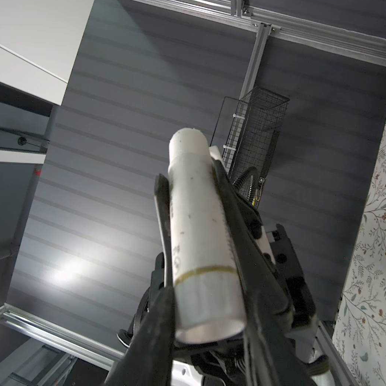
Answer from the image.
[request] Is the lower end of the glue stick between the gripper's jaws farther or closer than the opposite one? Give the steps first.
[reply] Ends: lower column 213, row 342; upper column 185, row 128
Axis, upper to lower (right, down, forward): [0.11, 0.80, -0.59]
Result: closer
